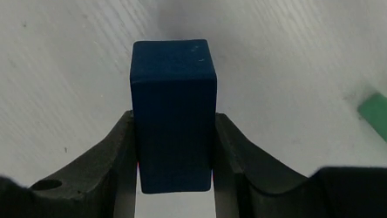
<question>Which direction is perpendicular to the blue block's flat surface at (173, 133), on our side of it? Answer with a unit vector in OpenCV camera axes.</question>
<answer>(0.09, 0.57, -0.82)</answer>
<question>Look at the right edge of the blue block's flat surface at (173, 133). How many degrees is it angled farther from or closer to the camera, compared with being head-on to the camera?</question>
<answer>farther by 3°</answer>
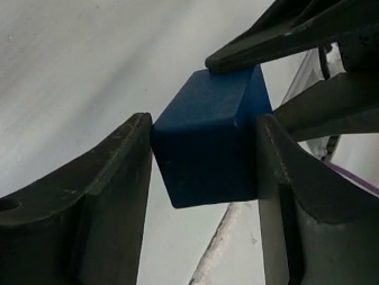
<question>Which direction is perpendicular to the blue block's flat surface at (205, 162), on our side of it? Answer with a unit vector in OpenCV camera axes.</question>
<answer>(-0.17, 0.49, -0.85)</answer>
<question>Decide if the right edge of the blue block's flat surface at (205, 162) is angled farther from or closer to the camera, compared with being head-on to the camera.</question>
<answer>closer</answer>
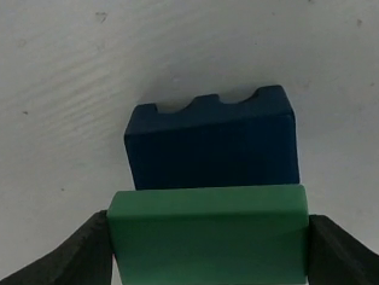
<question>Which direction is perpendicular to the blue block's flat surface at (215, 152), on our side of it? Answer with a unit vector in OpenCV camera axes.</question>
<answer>(-0.03, 0.37, -0.93)</answer>
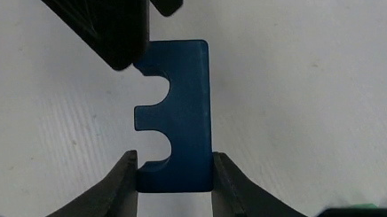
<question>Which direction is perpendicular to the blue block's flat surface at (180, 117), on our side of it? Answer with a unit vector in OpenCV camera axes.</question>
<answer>(-0.07, -0.07, -0.99)</answer>
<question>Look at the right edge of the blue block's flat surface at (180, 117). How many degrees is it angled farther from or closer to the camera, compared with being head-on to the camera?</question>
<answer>closer by 6°</answer>
